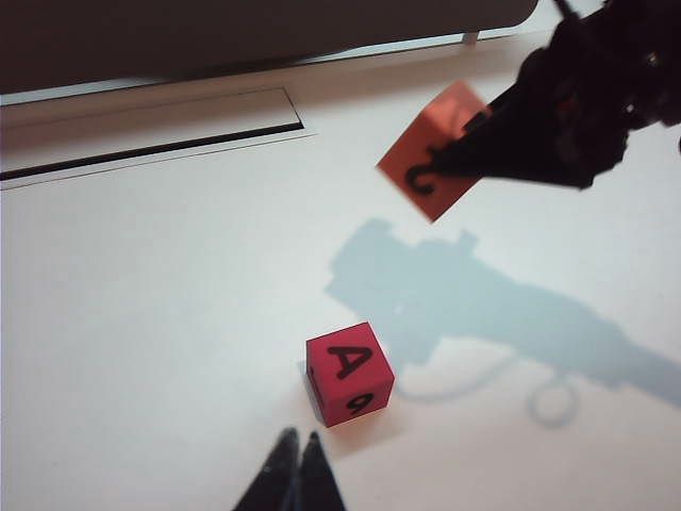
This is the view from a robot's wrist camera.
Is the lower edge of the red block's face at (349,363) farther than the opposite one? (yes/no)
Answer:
No
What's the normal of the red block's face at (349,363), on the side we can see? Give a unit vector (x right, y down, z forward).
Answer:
x=0.02, y=-0.62, z=-0.78
